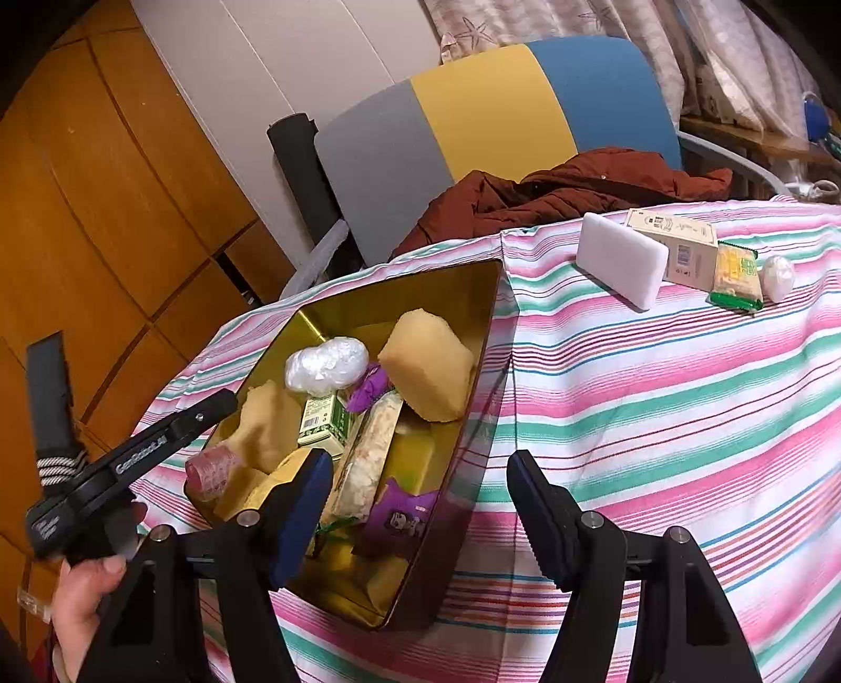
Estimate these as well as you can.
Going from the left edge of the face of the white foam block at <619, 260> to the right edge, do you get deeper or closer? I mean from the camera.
Closer

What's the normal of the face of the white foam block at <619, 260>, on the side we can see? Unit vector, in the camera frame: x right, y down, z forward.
x=-0.95, y=0.15, z=-0.26

